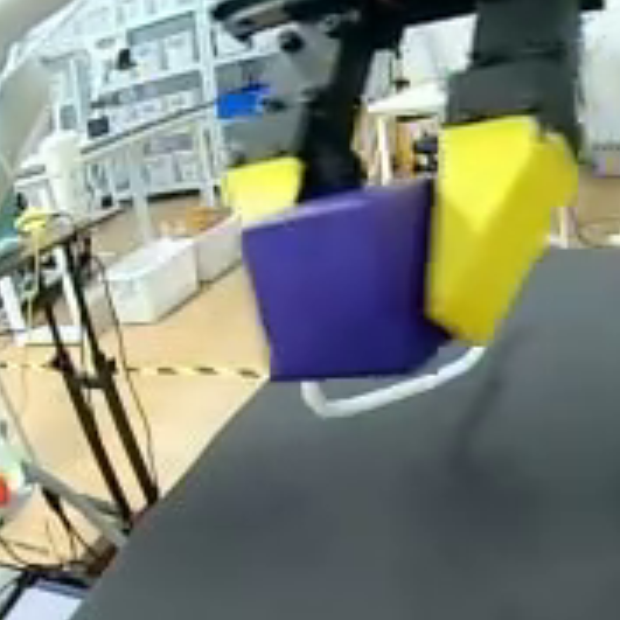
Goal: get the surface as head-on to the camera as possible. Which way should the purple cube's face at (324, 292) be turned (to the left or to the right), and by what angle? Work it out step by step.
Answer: Normal (right, down, forward): [-0.49, 0.24, -0.84]
Result: turn it 29 deg right
